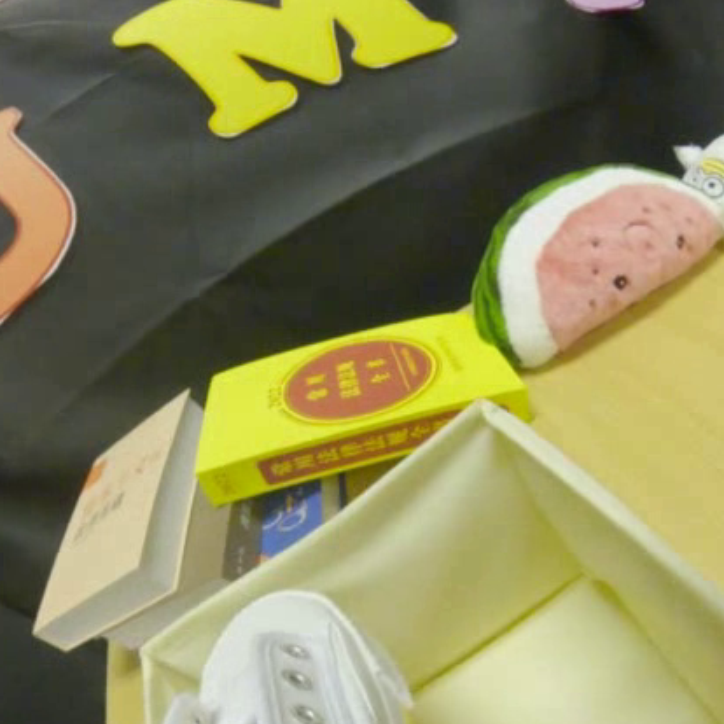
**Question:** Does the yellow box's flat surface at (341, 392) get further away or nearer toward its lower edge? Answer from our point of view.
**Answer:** nearer

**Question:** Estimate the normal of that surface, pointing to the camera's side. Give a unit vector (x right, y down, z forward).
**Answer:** (-0.23, -0.81, -0.53)

